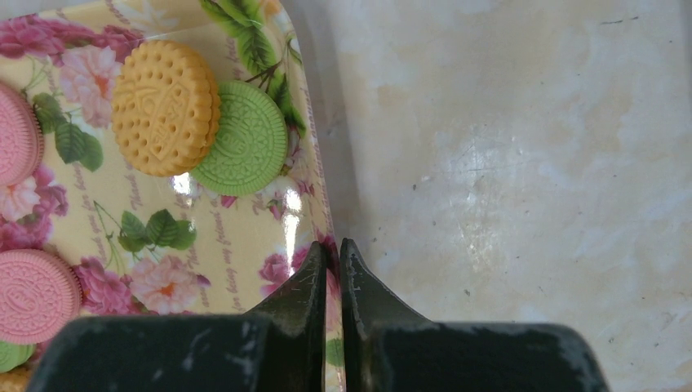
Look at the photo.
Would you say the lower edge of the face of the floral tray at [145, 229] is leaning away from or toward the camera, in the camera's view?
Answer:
away from the camera
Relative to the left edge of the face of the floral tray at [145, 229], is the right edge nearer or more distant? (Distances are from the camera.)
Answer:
nearer
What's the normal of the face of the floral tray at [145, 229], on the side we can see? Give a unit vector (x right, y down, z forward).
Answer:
[-0.07, 0.23, -0.97]
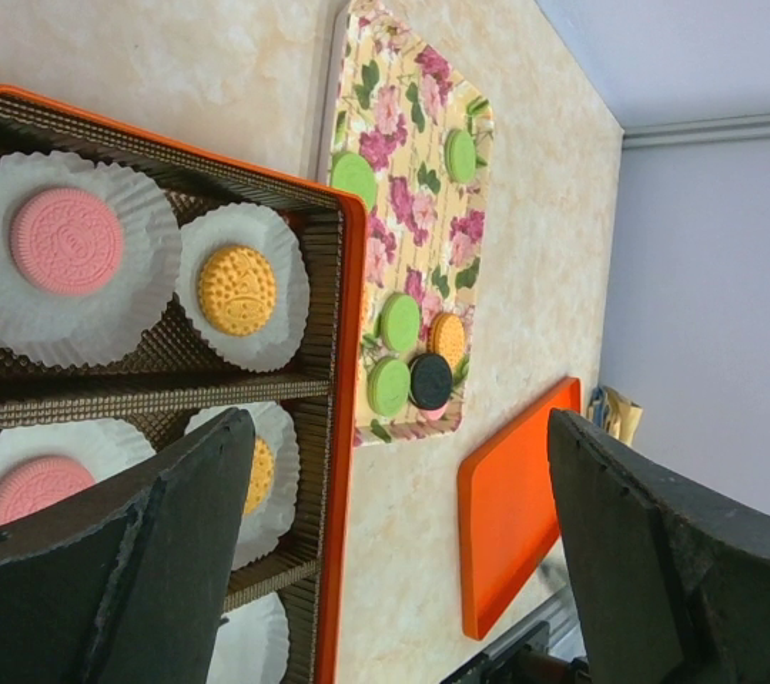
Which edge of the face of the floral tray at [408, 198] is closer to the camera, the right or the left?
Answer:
the left edge
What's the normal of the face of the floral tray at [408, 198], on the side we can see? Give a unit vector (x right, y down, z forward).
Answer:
[0.81, 0.08, -0.58]
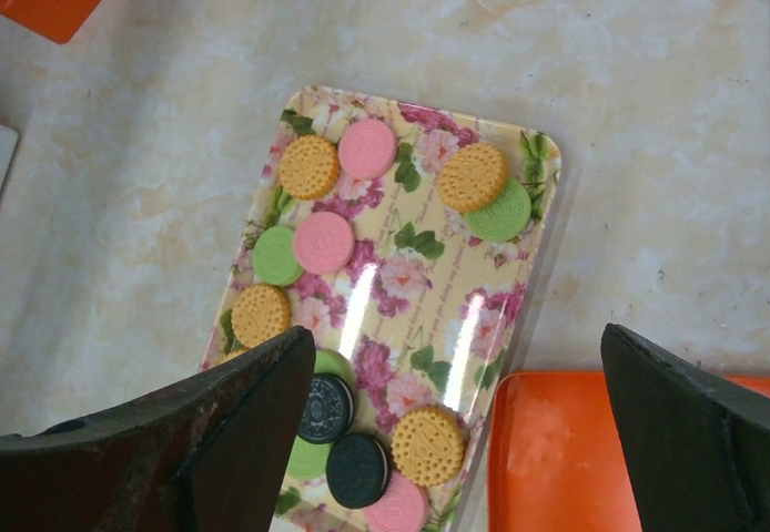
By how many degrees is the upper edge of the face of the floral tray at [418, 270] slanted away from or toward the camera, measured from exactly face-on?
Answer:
6° away from the camera
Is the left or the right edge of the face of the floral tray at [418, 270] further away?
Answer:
the left edge
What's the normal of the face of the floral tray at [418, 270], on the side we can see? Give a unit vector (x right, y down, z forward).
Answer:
[-0.42, -0.11, -0.90]
